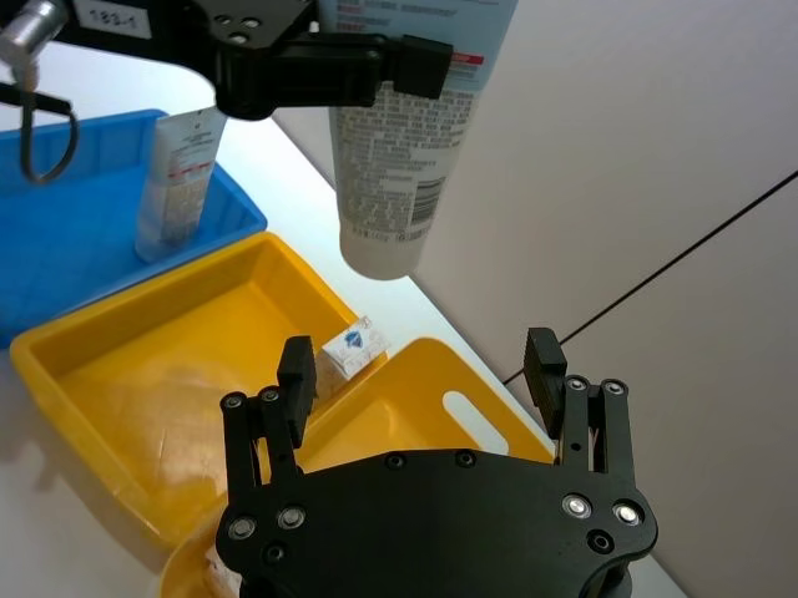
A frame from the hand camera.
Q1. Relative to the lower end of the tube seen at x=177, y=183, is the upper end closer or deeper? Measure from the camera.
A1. Closer

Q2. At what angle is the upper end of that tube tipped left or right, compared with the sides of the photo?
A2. 16° right

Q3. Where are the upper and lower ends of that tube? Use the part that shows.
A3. x=200, y=102 and x=155, y=263

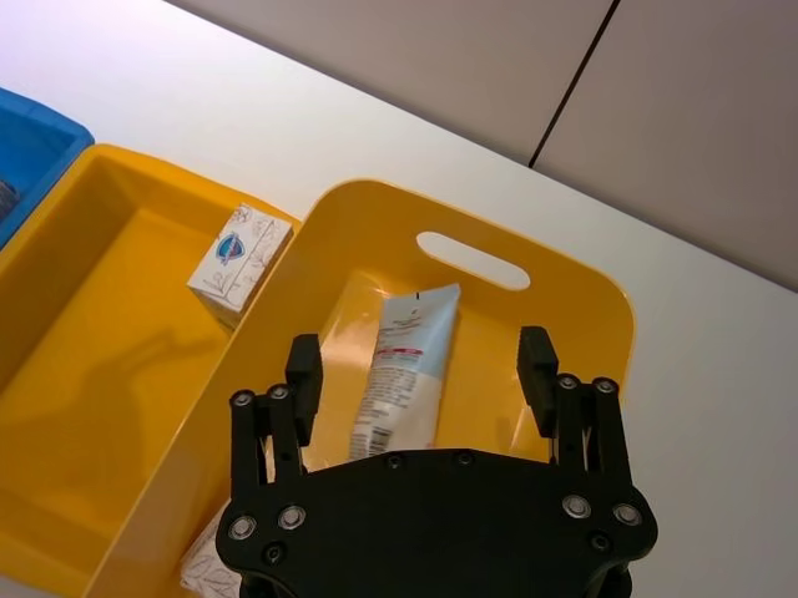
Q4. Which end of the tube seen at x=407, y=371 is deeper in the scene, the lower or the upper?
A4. Upper

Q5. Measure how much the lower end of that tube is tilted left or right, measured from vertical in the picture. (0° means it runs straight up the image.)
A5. 16° left

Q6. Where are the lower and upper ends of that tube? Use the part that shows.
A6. x=379, y=470 and x=433, y=276

